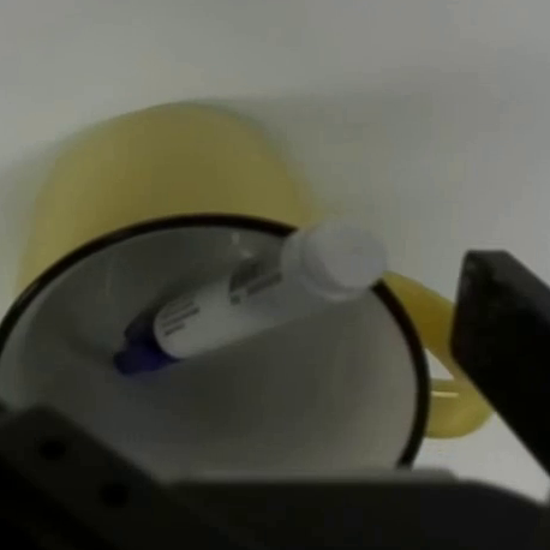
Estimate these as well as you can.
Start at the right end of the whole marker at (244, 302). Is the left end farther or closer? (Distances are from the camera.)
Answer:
Farther
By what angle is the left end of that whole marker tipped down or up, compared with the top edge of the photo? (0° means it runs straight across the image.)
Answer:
Down by 24°
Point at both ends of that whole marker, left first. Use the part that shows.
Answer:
(113, 360) and (381, 242)
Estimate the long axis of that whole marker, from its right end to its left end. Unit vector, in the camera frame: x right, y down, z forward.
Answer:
(-0.41, 0.20, 0.89)
